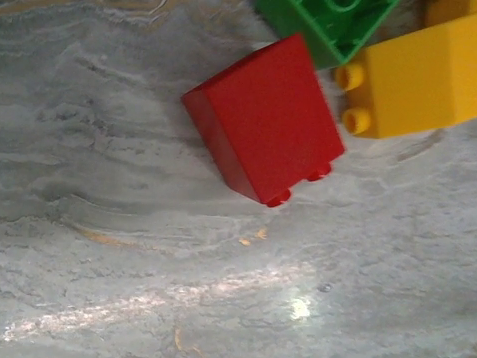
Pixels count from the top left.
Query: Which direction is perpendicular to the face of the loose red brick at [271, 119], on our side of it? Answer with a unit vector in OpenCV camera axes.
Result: [0.34, 0.14, -0.93]
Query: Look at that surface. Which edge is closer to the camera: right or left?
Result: left
